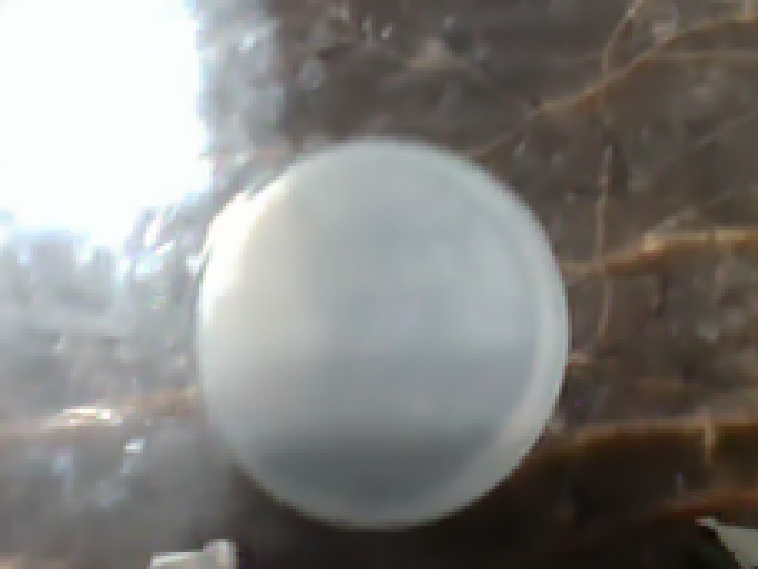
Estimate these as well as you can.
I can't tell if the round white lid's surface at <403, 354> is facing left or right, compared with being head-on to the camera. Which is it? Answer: Right.
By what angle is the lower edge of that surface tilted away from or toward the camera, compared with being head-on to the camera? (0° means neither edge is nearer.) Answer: 0°.
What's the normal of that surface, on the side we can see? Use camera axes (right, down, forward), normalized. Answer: [0.13, -0.04, -0.99]
